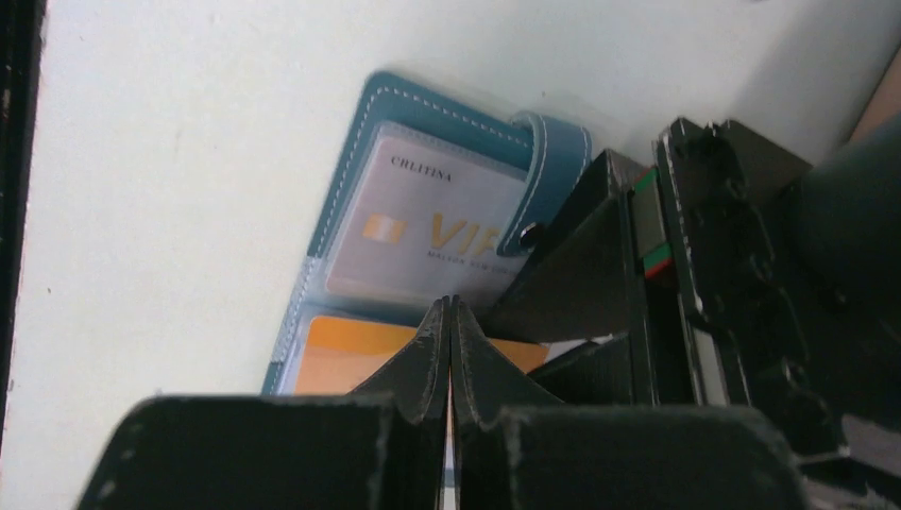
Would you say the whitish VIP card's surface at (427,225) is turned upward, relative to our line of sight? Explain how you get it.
Normal (right, down, forward): [0.18, 0.59, -0.79]
Result: no
